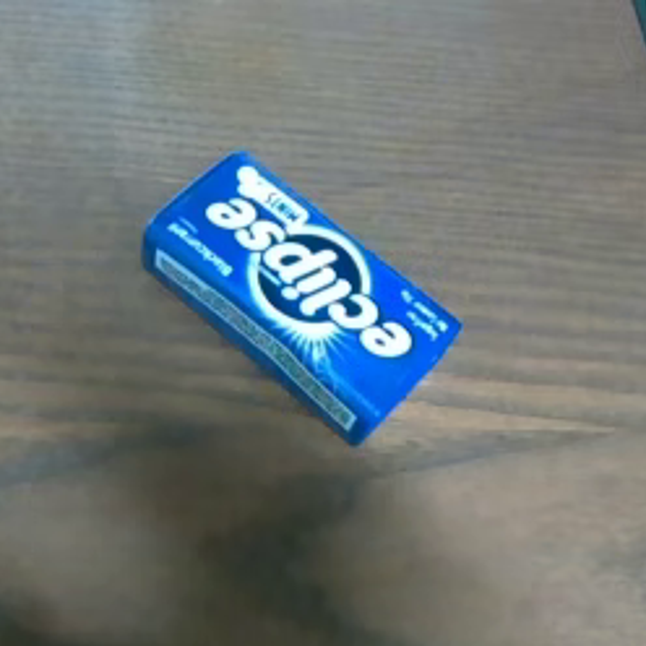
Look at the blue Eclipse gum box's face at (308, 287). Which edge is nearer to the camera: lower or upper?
Lower.
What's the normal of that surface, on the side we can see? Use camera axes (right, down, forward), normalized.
(0.20, -0.49, -0.85)
